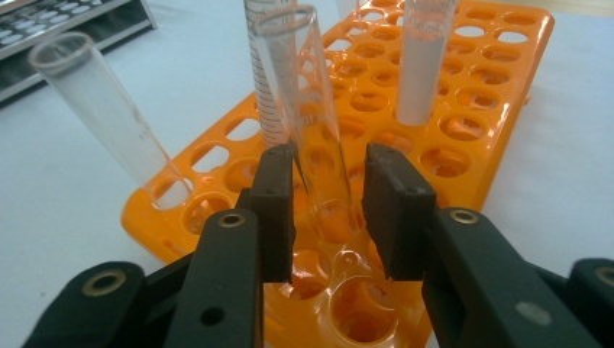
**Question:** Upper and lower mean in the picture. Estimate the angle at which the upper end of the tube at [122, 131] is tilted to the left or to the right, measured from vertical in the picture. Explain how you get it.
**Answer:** Ends: upper [52, 39]; lower [178, 204]
Result: Left by 37°.

